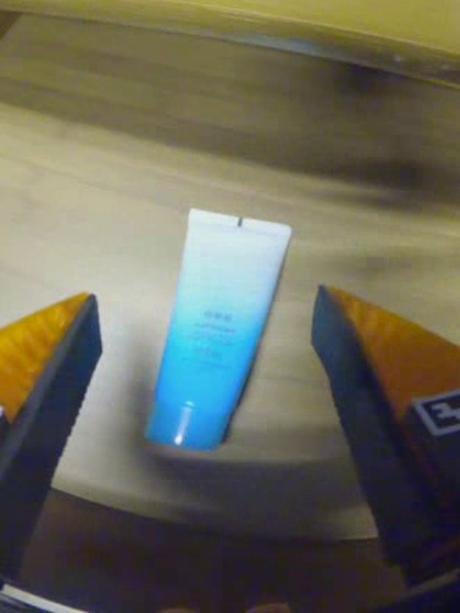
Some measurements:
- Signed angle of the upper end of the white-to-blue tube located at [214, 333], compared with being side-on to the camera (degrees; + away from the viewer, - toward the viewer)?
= 7
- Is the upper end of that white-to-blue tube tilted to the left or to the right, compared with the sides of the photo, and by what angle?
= to the right by 14°
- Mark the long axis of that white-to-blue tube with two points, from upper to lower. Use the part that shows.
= [241, 217] and [184, 447]
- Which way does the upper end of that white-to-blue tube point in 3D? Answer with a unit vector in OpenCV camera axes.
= [0.18, -0.97, 0.18]
